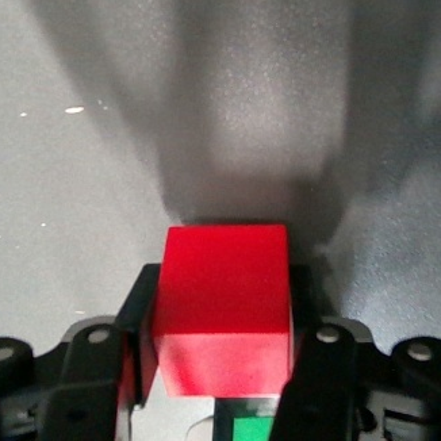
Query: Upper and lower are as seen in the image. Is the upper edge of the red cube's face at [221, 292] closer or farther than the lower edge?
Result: Farther.
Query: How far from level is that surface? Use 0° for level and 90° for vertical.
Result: 88 degrees.
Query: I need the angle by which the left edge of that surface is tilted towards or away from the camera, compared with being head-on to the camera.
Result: Away by 3 degrees.
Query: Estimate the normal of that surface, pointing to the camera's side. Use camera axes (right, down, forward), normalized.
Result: (-0.05, -0.63, -0.77)
